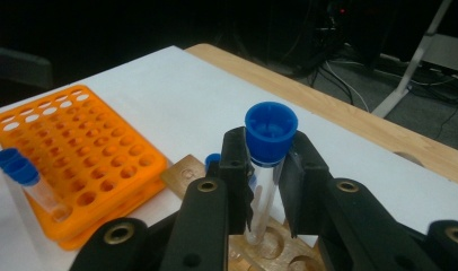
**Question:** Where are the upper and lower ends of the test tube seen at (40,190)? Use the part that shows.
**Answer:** (12,161) and (65,218)

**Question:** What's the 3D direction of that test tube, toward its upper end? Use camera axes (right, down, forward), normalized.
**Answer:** [0.09, -0.68, -0.73]

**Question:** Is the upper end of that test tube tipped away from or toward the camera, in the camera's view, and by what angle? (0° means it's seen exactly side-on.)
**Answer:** 49 degrees toward

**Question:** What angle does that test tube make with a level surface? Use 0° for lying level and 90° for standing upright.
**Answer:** 82 degrees

